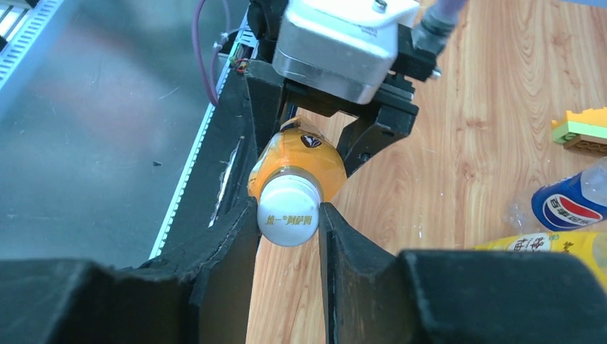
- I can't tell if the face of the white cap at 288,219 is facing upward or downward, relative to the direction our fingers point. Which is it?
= Up
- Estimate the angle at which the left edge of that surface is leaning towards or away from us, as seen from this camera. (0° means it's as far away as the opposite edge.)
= 1 deg towards
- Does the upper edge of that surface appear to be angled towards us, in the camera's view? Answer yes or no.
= Yes
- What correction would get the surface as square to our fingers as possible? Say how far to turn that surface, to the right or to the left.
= Turn it 5 deg left
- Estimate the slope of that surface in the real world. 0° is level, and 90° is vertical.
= 38 deg
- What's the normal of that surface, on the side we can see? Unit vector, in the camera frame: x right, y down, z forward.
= [0.07, 0.29, -0.95]
